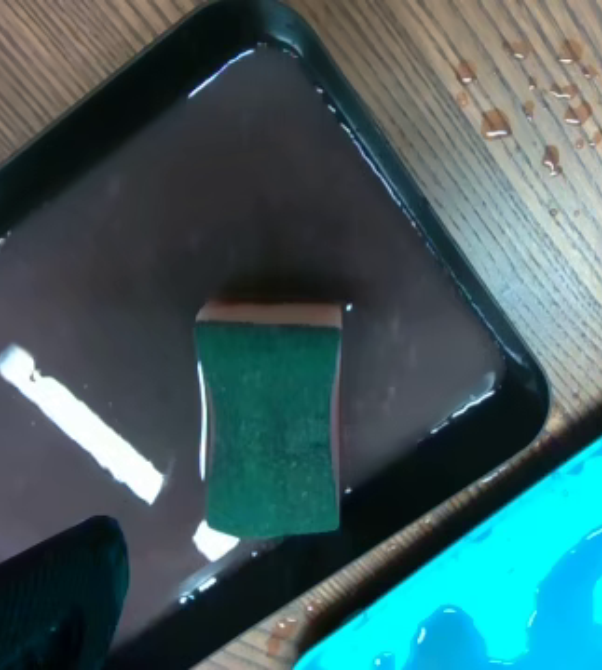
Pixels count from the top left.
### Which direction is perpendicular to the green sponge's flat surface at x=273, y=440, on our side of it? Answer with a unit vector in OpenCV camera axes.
(-0.06, 0.29, -0.95)

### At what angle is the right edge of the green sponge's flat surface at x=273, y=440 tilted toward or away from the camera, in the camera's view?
toward by 6°

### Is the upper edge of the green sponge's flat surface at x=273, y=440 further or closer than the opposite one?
closer

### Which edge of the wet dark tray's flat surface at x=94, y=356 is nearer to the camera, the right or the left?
right

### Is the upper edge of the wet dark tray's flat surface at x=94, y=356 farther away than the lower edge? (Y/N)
N

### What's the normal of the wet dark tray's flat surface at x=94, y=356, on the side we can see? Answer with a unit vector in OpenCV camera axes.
(-0.08, 0.28, -0.96)

